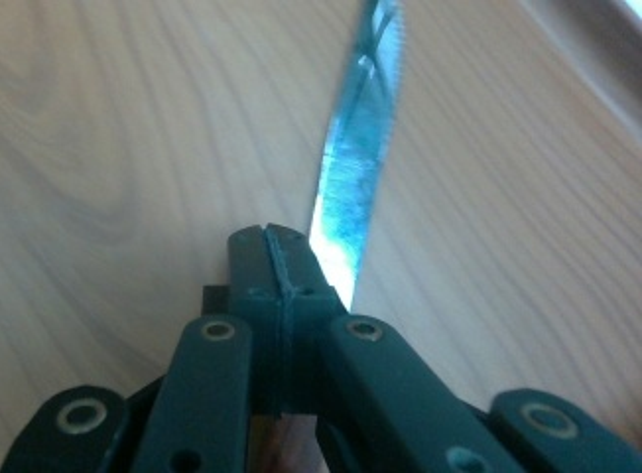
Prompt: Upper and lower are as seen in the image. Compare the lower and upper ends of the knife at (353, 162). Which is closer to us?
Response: lower

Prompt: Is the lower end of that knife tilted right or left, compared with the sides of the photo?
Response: left

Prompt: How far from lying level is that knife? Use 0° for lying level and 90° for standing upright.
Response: 0 degrees

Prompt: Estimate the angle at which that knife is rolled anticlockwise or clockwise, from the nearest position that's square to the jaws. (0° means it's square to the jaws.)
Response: clockwise by 15 degrees

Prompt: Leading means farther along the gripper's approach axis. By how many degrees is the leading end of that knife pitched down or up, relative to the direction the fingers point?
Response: up by 64 degrees

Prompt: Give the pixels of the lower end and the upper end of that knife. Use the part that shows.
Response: (323, 303) and (386, 0)

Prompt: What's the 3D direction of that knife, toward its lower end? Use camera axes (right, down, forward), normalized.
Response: x=-0.20, y=0.96, z=-0.19

